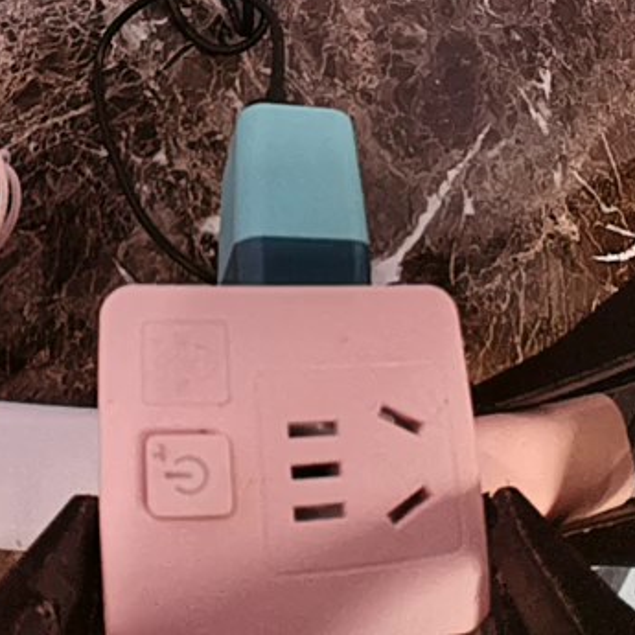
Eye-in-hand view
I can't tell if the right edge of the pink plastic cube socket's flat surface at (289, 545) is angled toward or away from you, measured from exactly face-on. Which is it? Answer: Away
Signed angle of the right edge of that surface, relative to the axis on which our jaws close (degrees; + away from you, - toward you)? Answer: 14
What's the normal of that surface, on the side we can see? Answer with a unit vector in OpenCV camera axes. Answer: x=0.27, y=-0.28, z=-0.92
